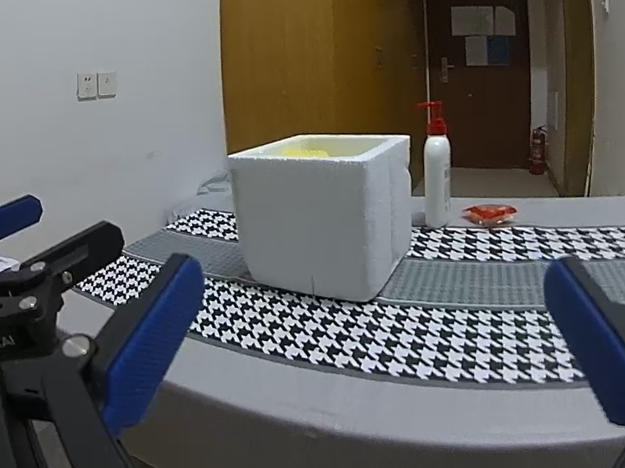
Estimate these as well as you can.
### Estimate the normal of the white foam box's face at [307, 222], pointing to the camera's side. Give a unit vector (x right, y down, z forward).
x=-0.45, y=0.35, z=-0.82

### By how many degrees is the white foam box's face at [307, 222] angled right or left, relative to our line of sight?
29 deg left

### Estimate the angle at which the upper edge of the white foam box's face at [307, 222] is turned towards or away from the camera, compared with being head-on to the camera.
22 deg towards

